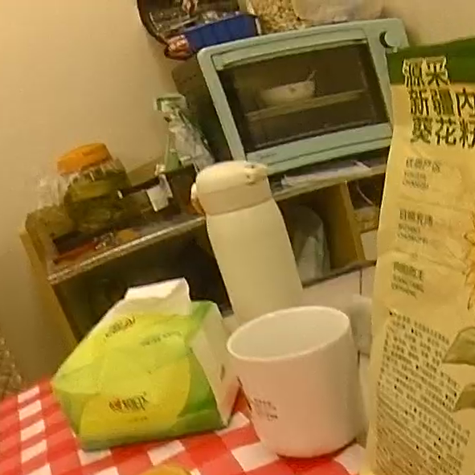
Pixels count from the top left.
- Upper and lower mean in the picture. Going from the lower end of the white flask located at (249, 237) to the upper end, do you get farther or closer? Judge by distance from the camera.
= closer
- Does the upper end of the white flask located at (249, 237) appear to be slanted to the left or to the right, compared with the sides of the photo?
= to the left
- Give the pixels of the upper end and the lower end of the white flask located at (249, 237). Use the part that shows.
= (222, 161) and (275, 314)
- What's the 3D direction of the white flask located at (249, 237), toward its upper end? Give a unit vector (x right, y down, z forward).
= x=-0.31, y=-0.94, z=-0.16
